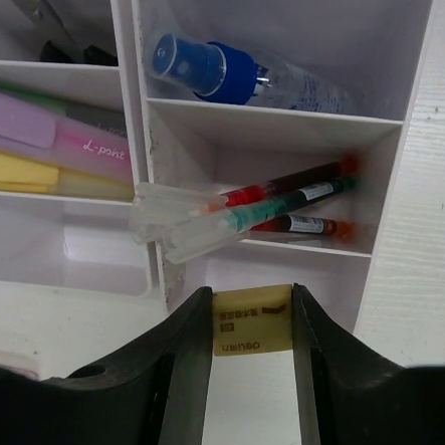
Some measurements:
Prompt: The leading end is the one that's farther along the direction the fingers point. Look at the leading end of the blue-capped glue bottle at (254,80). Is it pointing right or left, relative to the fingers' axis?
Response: right

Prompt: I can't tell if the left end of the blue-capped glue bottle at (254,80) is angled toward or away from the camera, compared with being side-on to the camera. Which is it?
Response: toward the camera

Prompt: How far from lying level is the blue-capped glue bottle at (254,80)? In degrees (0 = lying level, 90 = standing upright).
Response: 53 degrees

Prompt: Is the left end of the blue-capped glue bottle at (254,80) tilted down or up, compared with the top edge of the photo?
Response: up

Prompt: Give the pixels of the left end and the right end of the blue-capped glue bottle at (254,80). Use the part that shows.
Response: (143,56) and (359,104)

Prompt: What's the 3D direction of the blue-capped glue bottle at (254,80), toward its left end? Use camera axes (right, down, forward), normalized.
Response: (-0.74, 0.11, -0.66)

